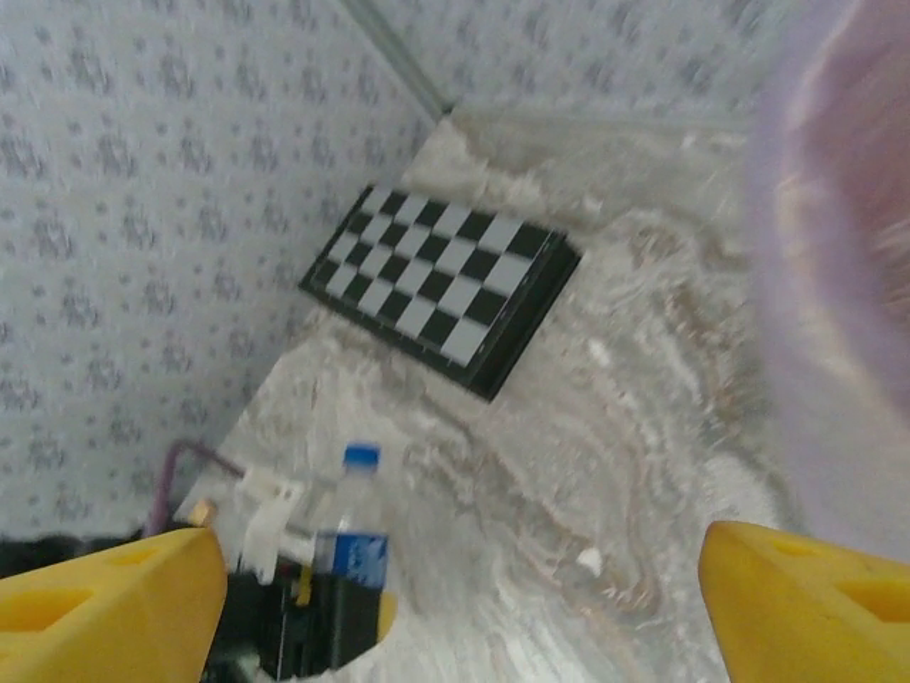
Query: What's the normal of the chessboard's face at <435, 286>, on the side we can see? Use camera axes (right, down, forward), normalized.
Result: [-0.54, -0.44, -0.72]
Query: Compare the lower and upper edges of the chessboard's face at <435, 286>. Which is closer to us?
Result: lower
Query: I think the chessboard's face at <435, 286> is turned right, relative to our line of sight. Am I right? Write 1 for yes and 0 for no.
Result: 0
